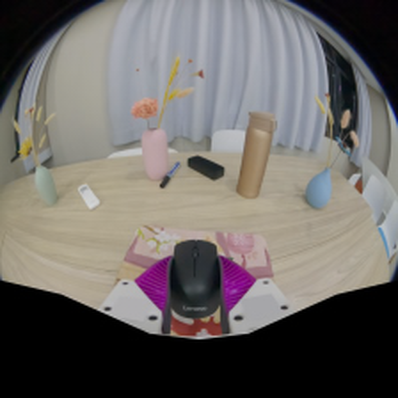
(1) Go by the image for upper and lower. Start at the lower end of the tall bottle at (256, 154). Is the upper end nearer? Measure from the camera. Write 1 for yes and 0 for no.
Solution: 1
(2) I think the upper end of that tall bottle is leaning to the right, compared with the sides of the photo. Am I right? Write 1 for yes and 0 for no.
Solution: 1
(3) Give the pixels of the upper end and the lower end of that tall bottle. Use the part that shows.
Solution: (263, 111) and (246, 197)
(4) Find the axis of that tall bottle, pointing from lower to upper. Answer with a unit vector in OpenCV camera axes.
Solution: x=0.03, y=-0.78, z=-0.63
